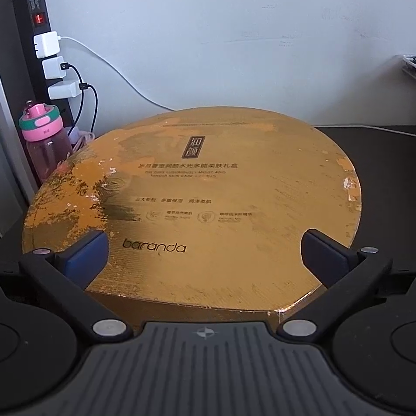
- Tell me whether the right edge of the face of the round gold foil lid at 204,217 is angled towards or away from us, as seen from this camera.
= towards
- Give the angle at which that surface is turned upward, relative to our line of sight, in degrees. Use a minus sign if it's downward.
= 46
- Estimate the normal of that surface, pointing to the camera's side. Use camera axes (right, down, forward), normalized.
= x=-0.14, y=-0.73, z=-0.66
